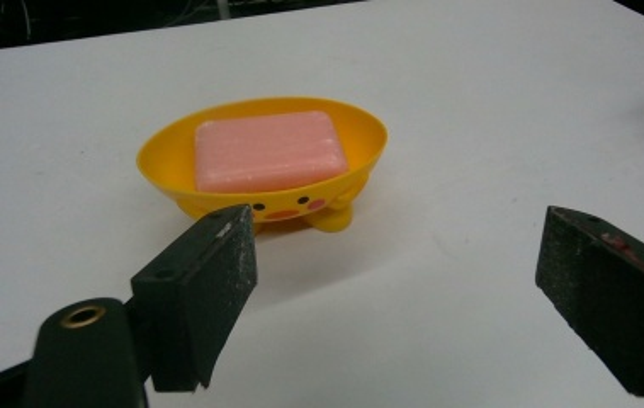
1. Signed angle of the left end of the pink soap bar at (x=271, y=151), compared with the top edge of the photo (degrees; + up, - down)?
-5
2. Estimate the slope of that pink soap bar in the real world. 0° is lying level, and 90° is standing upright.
1 degree
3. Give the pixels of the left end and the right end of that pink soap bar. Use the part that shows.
(x=191, y=159) and (x=345, y=145)
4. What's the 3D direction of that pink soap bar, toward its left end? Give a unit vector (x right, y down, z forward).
x=-0.99, y=0.12, z=-0.11
